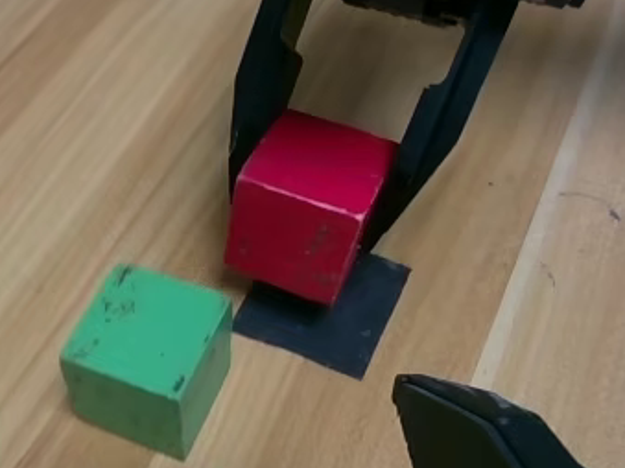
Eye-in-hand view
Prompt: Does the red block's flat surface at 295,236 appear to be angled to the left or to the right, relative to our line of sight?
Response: To the left

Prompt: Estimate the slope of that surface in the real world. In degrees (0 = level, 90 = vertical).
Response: 86 deg

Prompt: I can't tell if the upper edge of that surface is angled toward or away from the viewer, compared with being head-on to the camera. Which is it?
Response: Toward the viewer

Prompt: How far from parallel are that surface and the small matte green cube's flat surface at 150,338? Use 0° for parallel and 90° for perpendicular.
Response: 84 deg

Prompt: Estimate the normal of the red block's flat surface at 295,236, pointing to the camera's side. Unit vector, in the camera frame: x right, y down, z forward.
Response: [-0.33, 0.61, -0.72]

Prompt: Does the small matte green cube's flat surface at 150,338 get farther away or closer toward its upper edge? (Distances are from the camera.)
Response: Farther away

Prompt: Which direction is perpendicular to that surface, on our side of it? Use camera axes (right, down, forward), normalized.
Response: [0.12, -0.65, -0.75]

